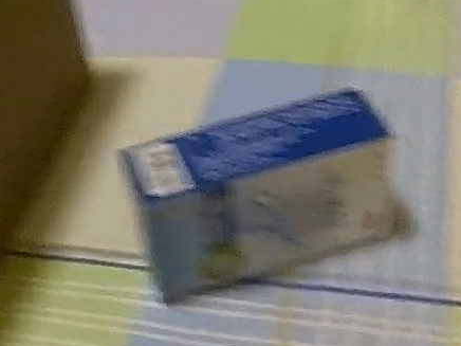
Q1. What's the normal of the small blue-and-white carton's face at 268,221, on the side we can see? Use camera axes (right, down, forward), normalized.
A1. (0.33, 0.61, -0.72)

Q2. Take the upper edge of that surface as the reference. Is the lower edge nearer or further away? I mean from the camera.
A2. further away

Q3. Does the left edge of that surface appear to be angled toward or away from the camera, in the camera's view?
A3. toward

